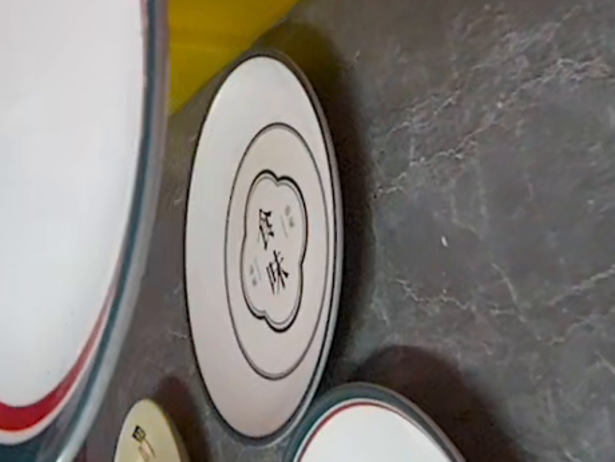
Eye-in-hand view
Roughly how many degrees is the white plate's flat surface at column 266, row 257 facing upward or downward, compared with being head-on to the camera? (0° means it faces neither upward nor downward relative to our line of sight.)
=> up by 1°
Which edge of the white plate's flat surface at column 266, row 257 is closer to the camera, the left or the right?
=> right
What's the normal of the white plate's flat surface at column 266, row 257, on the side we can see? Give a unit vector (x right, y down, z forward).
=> (-0.88, -0.01, -0.48)
